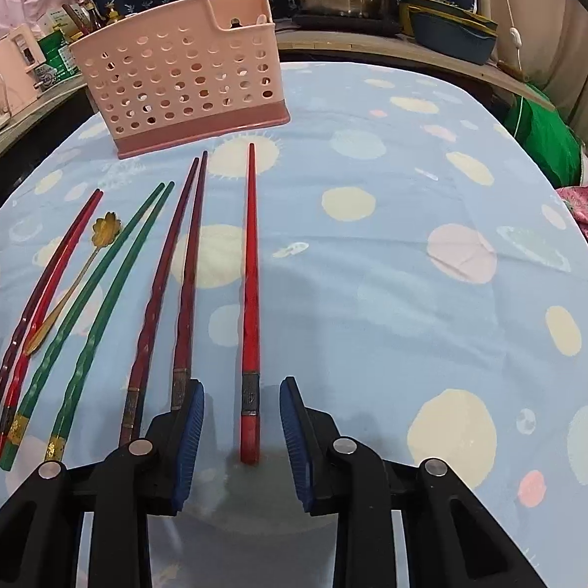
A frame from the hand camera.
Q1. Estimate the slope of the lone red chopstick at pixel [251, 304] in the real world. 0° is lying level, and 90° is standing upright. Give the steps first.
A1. Ends: lower [249, 465]; upper [251, 143]
Axis, upper to lower (right, down, forward): [0.07, 0.82, -0.57]
Up: [-0.04, -0.56, -0.83]
Result: 0 deg

